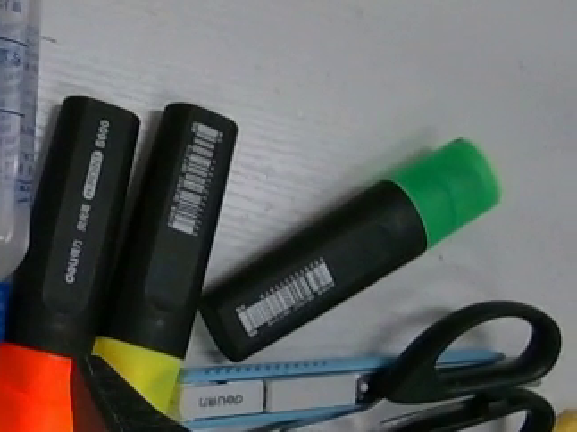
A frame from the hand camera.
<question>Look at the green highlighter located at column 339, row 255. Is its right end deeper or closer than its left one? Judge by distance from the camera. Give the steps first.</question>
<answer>Ends: right column 489, row 162; left column 211, row 336
Axis, left to right (right, down, forward): [0.75, -0.47, 0.47]
Result: Deeper.</answer>
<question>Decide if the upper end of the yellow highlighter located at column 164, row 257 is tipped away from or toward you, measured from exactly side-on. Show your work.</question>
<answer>Ends: upper column 204, row 107; lower column 124, row 401
Axis, lower to upper (right, down, forward): [0.21, -0.94, 0.27]
Result: Away from me.</answer>
